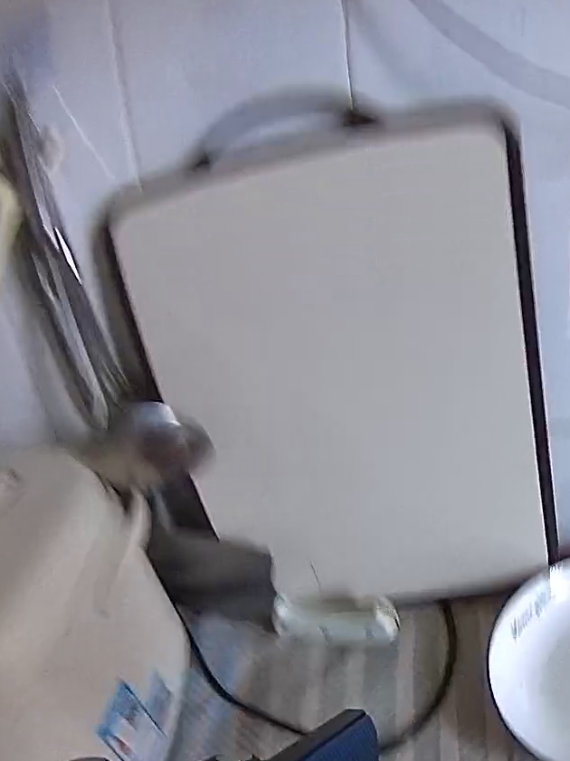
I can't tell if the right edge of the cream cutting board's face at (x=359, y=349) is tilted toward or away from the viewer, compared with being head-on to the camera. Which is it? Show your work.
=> Normal (right, down, forward): (-0.25, 0.40, -0.88)
Result: Toward.
